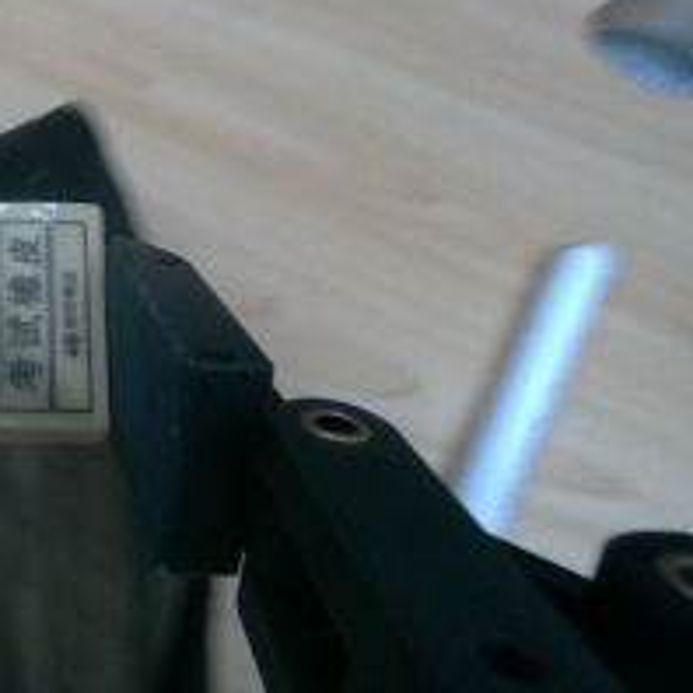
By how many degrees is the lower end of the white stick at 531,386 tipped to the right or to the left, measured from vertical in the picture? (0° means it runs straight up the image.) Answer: 24 degrees left
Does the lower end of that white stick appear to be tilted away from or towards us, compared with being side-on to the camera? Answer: towards
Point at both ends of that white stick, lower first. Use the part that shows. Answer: 470,523 and 594,243
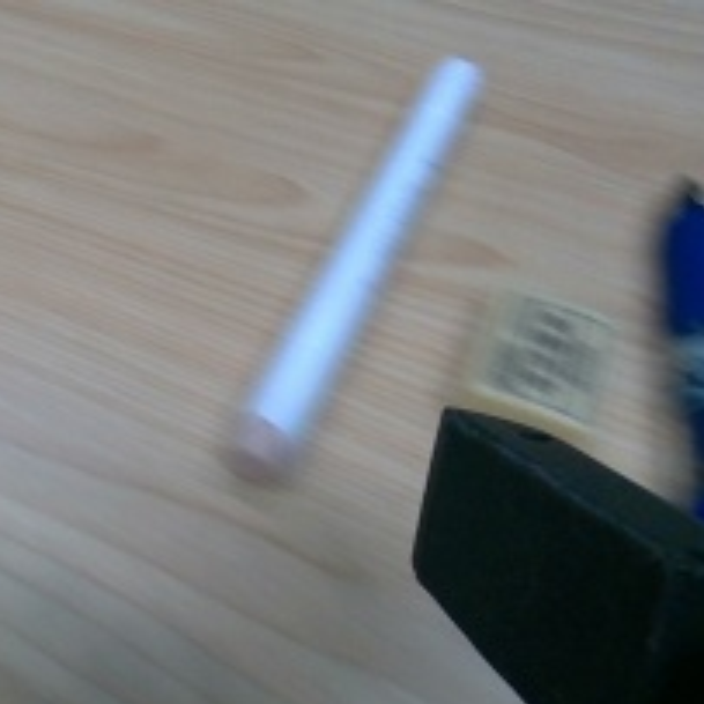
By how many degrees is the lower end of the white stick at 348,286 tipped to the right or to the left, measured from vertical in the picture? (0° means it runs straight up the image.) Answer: 28 degrees left
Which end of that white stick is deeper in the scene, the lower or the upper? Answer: upper
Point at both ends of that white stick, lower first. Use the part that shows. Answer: 246,476 and 469,63
